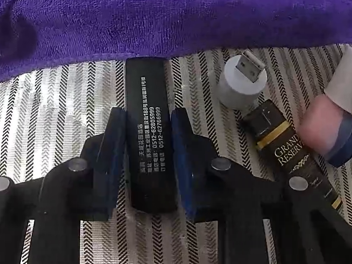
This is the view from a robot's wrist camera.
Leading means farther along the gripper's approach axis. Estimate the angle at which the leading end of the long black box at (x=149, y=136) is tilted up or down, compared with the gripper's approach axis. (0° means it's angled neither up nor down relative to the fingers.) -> 41° up
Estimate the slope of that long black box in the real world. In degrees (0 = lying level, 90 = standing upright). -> 1°
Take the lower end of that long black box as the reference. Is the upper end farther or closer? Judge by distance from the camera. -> farther
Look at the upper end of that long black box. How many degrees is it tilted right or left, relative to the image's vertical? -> 3° left
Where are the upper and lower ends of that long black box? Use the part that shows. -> (x=145, y=57) and (x=154, y=214)
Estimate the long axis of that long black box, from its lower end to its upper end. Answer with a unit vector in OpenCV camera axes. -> (-0.10, -0.96, 0.25)
